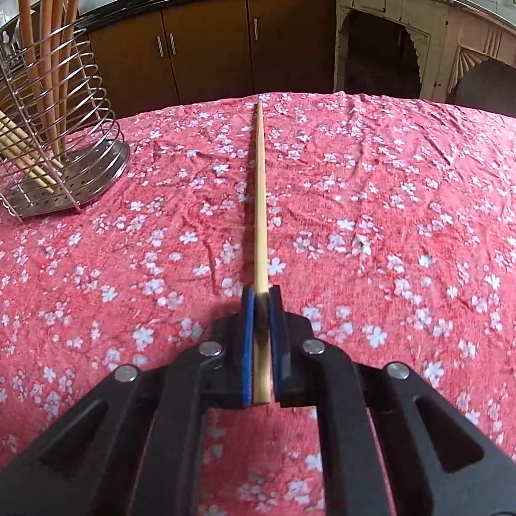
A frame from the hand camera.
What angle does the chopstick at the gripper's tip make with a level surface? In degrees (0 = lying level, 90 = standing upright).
0 deg
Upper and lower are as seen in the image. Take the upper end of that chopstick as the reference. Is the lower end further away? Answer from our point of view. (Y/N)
N
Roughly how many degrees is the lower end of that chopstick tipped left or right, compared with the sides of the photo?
right by 1 deg
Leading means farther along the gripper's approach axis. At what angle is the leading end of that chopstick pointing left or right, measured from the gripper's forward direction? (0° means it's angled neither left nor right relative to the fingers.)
left by 1 deg
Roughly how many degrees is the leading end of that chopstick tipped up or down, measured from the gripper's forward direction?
up by 36 deg
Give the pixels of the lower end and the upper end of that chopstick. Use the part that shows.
<262, 403> and <259, 101>
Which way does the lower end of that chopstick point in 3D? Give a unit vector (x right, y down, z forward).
[0.00, 0.84, -0.55]
